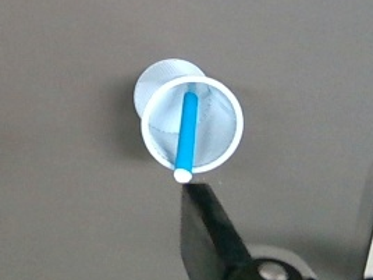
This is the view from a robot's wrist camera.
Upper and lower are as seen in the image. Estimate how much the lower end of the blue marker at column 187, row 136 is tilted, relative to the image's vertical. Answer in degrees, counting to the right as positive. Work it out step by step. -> Ends: lower column 182, row 183; upper column 192, row 91
Result: -6
